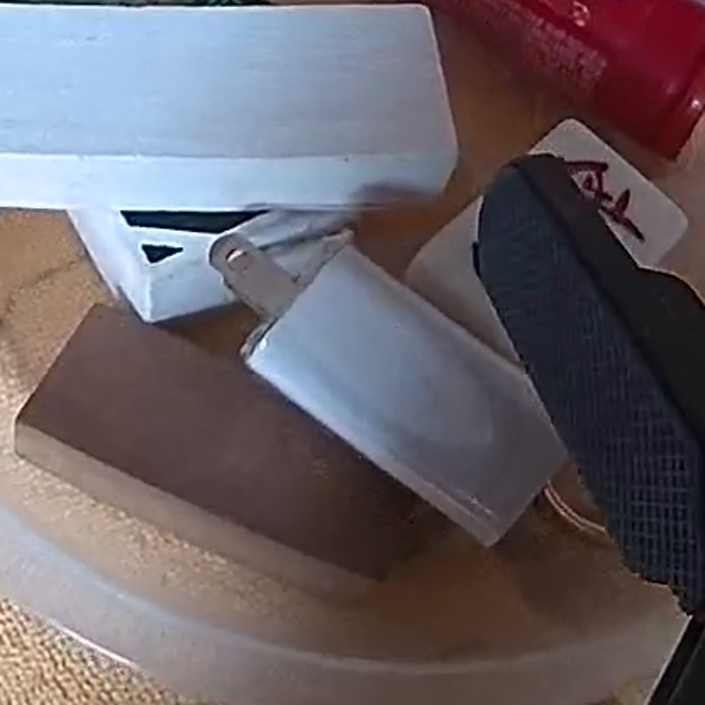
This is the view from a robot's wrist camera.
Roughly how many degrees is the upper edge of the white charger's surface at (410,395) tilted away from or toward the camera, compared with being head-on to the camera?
4 deg away
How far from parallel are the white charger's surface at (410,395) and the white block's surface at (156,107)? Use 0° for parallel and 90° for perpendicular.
18 deg
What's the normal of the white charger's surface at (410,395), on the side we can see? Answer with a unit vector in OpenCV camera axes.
(-0.03, -0.11, -0.99)
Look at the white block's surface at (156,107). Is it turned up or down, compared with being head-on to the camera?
up
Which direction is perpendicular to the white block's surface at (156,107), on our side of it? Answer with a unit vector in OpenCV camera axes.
(0.16, -0.36, -0.92)
